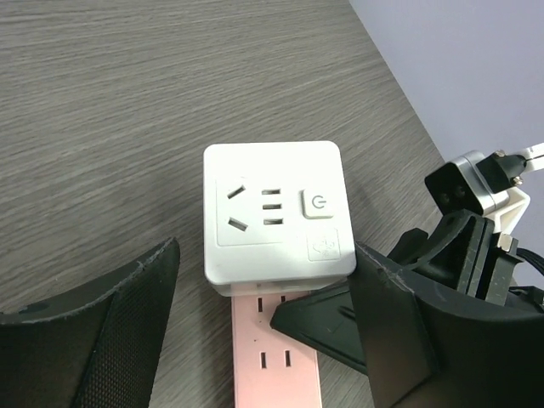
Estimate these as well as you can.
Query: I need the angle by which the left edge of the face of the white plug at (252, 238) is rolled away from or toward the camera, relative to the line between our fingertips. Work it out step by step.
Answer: Normal (right, down, forward): x=0.13, y=-0.32, z=-0.94
Line between the fingertips: x=1.00, y=0.00, z=0.01
Result: 7 deg toward the camera
